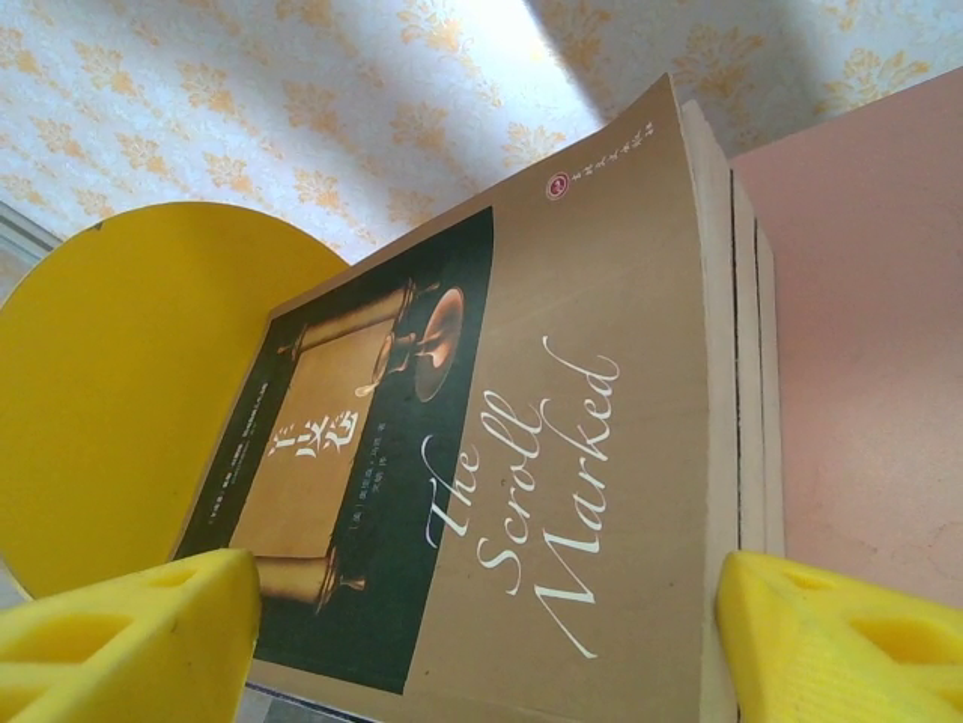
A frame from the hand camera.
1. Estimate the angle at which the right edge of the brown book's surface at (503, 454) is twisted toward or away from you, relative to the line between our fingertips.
toward me by 42°
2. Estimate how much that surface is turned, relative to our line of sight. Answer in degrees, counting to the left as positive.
43
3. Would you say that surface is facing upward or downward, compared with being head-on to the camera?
upward
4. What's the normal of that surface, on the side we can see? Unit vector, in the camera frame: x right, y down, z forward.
x=-0.67, y=-0.41, z=-0.61
